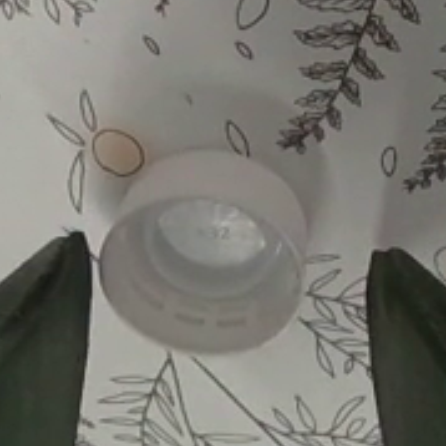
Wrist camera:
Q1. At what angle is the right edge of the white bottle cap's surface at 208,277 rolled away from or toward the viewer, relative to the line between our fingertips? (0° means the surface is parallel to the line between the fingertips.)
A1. 4 degrees toward.

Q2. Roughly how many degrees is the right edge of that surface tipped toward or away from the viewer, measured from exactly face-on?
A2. 7 degrees toward.

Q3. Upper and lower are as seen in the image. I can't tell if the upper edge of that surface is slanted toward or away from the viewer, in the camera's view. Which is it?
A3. Toward.

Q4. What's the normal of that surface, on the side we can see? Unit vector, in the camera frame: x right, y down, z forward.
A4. x=-0.10, y=0.22, z=-0.97

